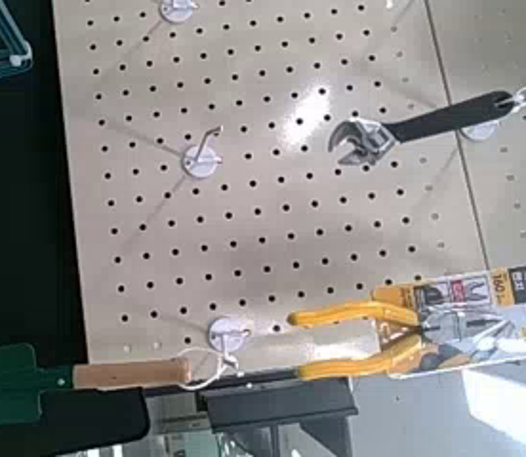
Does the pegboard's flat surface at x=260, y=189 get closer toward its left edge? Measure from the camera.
Yes

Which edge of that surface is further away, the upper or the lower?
Upper

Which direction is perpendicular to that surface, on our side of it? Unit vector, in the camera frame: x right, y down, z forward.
[0.21, -0.13, -0.97]

